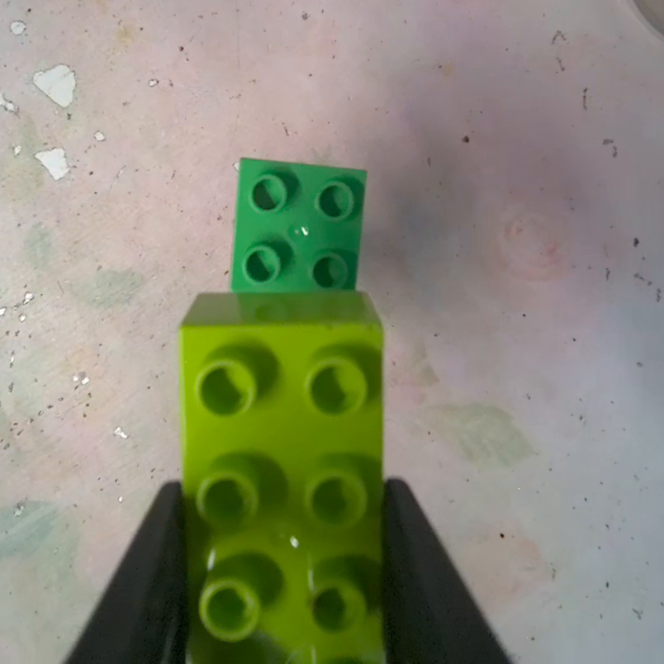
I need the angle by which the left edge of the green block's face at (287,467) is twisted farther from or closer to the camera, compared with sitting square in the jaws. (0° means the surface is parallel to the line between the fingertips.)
2 deg closer
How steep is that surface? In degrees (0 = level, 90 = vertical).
2 deg
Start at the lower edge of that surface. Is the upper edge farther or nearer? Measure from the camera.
nearer
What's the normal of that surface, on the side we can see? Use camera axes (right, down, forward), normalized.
x=0.13, y=0.22, z=-0.97
